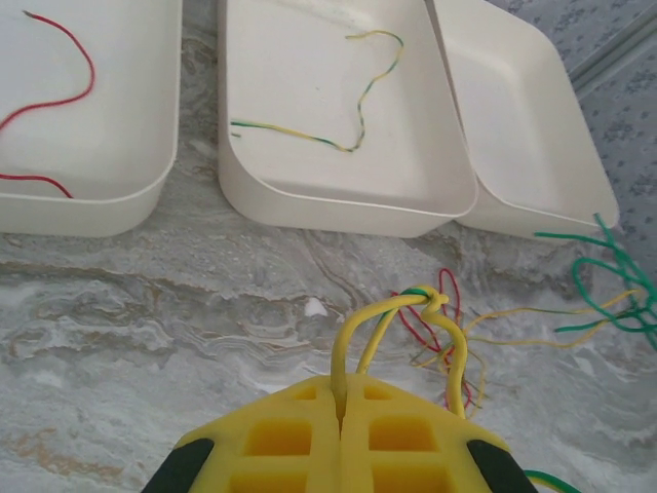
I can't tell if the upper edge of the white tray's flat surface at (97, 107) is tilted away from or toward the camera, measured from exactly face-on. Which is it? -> away from the camera
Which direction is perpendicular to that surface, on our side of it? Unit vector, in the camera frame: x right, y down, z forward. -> x=0.37, y=-0.38, z=-0.85
